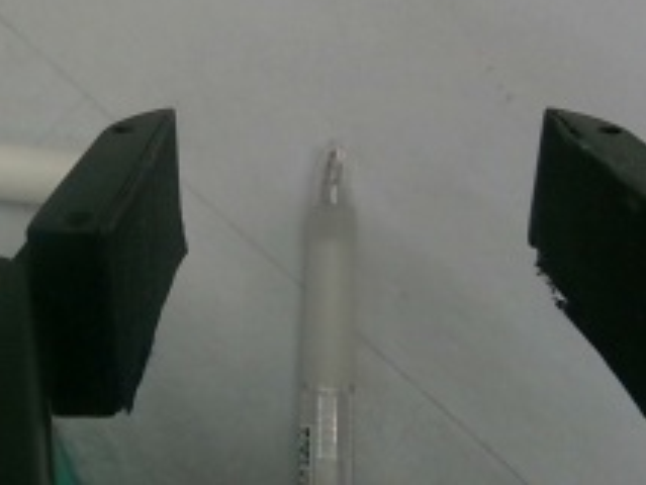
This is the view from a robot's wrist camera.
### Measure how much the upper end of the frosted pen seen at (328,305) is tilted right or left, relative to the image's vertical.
2° right

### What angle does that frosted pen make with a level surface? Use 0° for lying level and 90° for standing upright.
7°

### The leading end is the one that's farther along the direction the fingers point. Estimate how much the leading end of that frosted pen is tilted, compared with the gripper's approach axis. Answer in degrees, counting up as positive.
48

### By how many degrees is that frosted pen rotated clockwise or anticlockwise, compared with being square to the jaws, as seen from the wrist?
4° clockwise

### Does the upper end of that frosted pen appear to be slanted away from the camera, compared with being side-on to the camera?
Yes

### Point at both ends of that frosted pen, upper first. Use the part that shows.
(333,146) and (323,484)

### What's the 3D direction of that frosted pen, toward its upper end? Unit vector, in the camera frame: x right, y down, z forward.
x=0.04, y=-0.97, z=0.25

